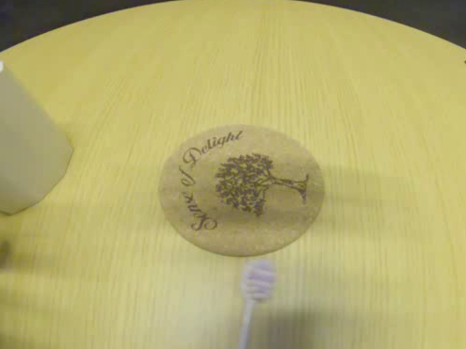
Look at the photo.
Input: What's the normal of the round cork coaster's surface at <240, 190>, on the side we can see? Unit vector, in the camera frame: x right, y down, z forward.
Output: [-0.01, -0.59, -0.80]
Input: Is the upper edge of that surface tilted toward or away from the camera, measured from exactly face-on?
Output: away
